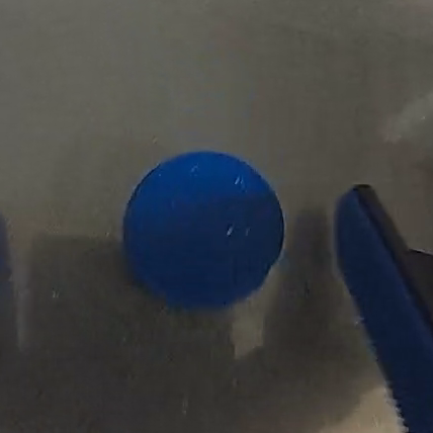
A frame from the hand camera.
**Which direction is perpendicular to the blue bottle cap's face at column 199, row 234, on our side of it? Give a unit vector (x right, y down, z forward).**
[0.17, 0.02, -0.99]

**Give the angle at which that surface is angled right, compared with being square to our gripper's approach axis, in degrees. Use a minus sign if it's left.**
5

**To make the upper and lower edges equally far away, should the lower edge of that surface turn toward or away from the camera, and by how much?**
Turn it 3 degrees toward the camera

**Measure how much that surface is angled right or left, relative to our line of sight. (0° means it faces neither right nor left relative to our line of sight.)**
8 degrees right

